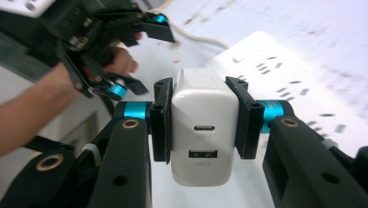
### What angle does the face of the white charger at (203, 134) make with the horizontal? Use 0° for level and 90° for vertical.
57°

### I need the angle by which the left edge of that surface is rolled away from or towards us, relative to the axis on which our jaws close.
2° away from us

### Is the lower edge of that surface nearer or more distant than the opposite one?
More distant

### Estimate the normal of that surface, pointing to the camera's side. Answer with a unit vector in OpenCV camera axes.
(-0.03, 0.29, -0.96)

